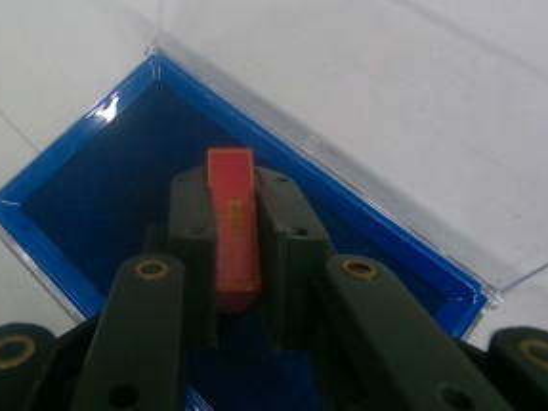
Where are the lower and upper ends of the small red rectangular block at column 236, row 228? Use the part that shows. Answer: column 241, row 312 and column 231, row 148
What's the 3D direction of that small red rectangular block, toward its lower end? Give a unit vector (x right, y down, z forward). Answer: x=0.09, y=0.94, z=-0.34
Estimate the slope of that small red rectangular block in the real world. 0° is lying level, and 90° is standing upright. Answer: 1 degree
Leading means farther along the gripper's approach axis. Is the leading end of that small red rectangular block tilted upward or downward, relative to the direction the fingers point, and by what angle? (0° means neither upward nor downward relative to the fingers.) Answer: 48 degrees up
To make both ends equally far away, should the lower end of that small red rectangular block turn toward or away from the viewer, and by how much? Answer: turn it 18 degrees away from the viewer
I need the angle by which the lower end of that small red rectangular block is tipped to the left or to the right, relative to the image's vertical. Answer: 3 degrees right
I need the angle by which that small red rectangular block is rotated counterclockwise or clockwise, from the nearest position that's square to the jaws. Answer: 1 degree CCW
